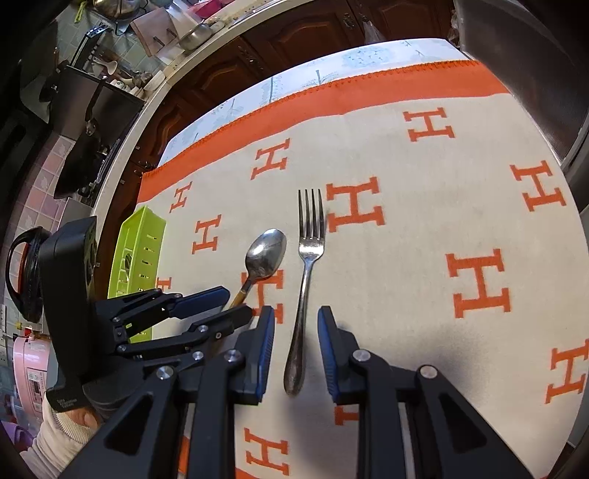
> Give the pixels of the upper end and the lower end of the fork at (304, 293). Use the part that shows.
(318, 189) and (289, 395)
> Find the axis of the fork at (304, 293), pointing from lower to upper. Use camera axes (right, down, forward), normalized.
x=0.15, y=-0.95, z=0.29
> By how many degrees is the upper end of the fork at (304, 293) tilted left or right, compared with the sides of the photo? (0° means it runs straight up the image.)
Right by 8°
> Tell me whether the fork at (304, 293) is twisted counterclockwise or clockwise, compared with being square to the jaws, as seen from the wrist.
Clockwise
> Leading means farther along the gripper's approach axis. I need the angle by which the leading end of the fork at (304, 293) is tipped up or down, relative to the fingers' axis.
Up by 62°
